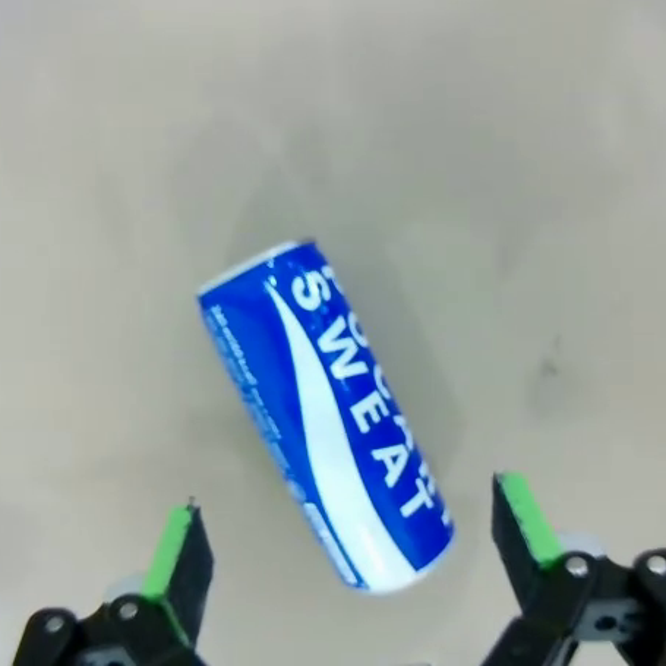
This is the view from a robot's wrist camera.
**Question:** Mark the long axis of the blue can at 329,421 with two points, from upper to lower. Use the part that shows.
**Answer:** 251,259 and 412,582

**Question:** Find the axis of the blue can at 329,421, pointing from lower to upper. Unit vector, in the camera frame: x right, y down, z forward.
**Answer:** [-0.43, -0.90, -0.08]

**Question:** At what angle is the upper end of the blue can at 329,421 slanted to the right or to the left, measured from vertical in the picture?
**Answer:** To the left by 26 degrees.

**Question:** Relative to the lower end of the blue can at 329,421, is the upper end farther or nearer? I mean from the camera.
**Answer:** Nearer.

